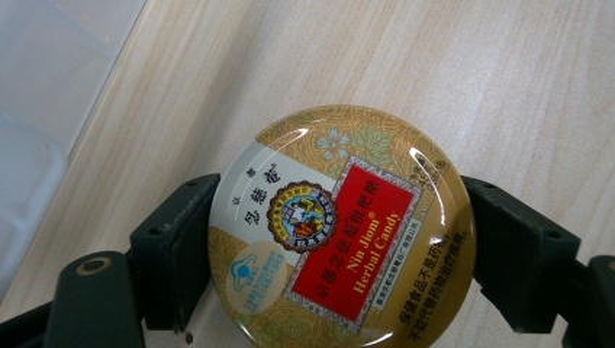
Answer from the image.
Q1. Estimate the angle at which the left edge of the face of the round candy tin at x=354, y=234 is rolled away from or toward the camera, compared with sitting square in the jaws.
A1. 2 degrees away from the camera

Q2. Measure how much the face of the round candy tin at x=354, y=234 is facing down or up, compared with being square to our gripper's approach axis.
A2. 19 degrees up

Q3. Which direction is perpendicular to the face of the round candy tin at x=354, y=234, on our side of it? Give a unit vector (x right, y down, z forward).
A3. (-0.03, -0.03, -1.00)

